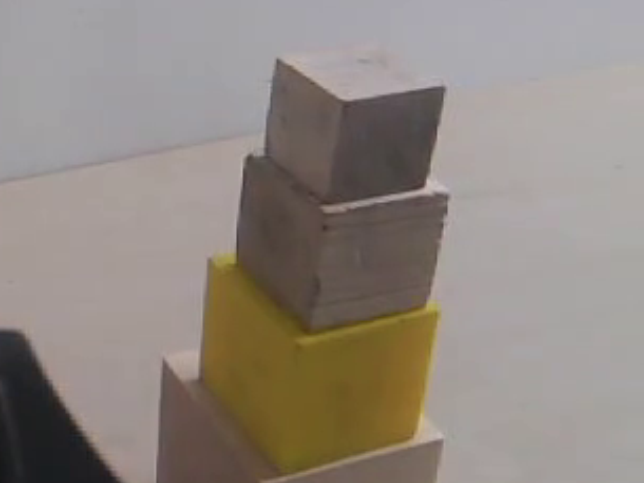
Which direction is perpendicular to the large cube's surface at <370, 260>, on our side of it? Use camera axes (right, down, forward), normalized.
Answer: x=0.55, y=0.49, z=-0.68
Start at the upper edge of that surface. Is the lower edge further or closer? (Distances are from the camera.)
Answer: Further.
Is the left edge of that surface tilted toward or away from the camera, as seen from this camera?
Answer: Toward the camera.
